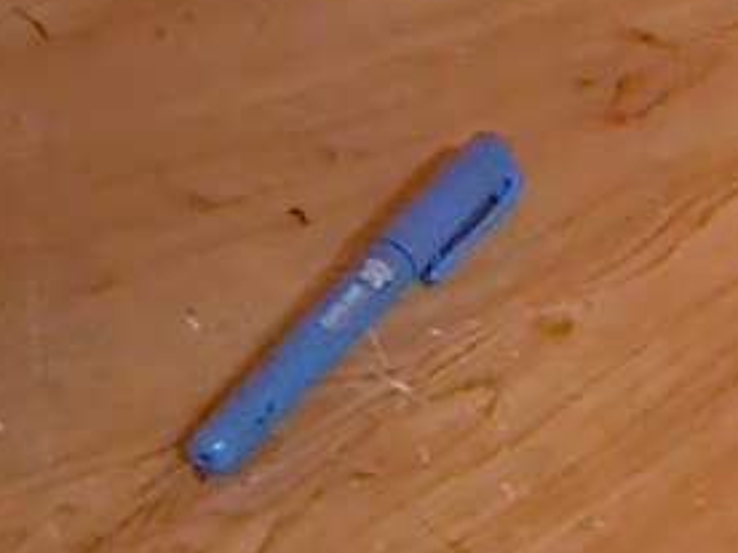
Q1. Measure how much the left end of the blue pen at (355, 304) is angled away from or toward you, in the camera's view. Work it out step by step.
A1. Ends: left (190, 467); right (512, 150)
Axis, right to left (right, down, forward): x=-0.49, y=0.52, z=-0.70
Result: Toward me by 44 degrees.

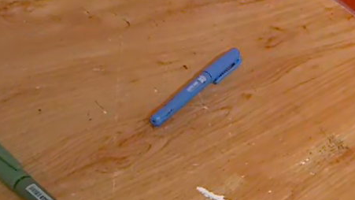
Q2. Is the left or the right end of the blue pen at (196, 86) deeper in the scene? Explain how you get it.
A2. Ends: right (239, 52); left (150, 123)
Axis, left to right (right, down, forward): x=0.56, y=-0.46, z=0.68
Result: The right end.

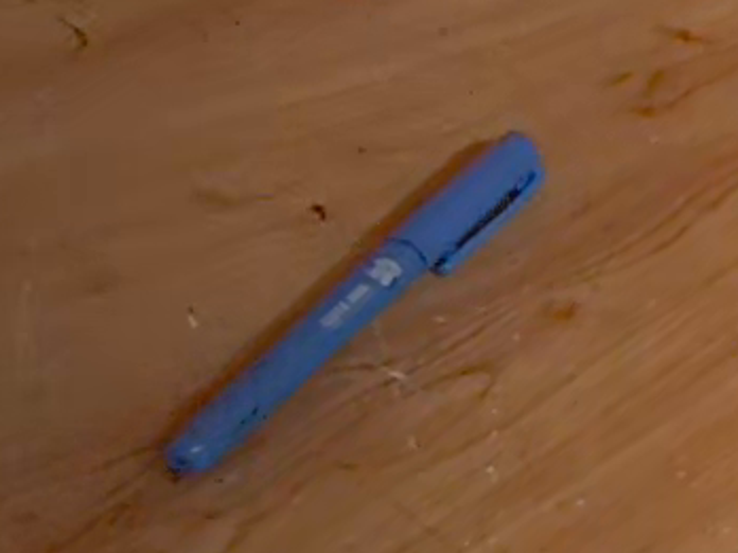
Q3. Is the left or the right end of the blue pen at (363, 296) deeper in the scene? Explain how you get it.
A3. Ends: right (535, 144); left (168, 467)
Axis, left to right (right, down, forward): x=0.54, y=-0.58, z=0.61
Result: The right end.

